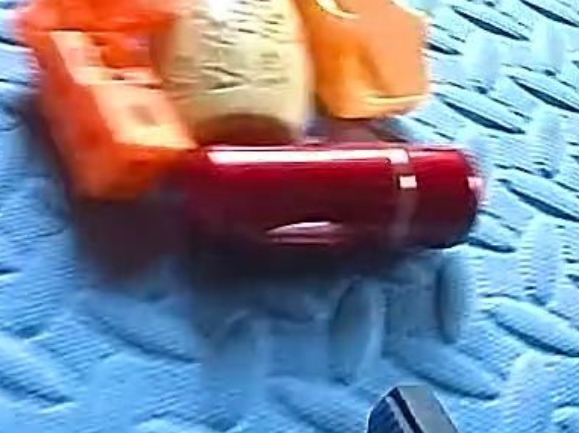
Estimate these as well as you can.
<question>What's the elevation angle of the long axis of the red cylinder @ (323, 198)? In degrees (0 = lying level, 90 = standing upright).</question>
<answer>1 degree</answer>
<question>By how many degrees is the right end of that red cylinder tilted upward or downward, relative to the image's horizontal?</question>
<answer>Down by 2 degrees</answer>
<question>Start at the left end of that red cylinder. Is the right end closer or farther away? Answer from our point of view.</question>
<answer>Farther away</answer>
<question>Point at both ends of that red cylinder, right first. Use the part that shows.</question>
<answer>(482, 202) and (163, 193)</answer>
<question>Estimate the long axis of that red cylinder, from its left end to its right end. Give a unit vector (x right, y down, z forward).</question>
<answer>[0.97, 0.03, 0.25]</answer>
